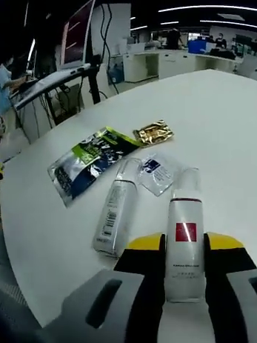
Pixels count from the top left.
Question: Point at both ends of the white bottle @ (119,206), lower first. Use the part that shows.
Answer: (109,255) and (133,157)

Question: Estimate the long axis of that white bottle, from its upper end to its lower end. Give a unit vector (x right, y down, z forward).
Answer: [-0.23, 0.71, -0.66]

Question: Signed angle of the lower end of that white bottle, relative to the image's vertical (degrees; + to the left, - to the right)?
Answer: 14

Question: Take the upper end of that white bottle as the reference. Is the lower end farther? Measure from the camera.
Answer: No

